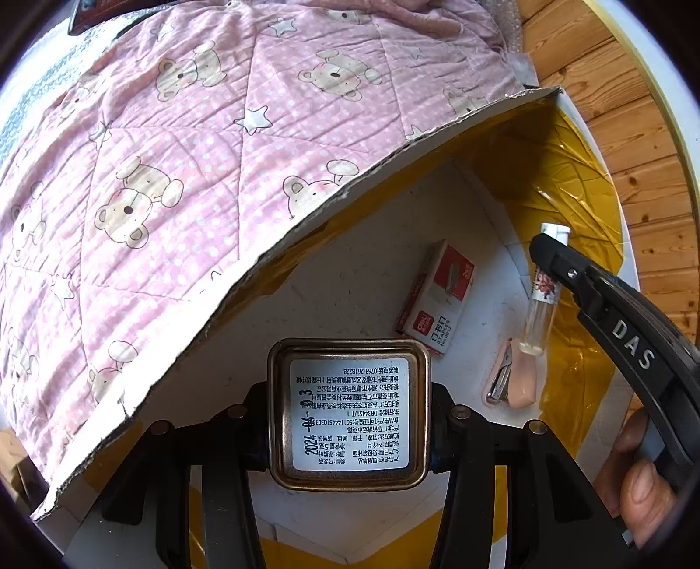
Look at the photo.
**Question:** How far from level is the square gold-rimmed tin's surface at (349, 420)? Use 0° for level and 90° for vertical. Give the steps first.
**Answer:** Normal (right, down, forward): (0.07, -0.27, -0.96)
Up: (0.30, -0.06, -0.95)
Result: 18°

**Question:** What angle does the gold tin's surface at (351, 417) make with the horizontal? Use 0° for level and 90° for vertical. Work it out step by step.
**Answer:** Normal (right, down, forward): (0.07, -0.27, -0.96)
Up: (0.30, -0.06, -0.95)
Result: 18°

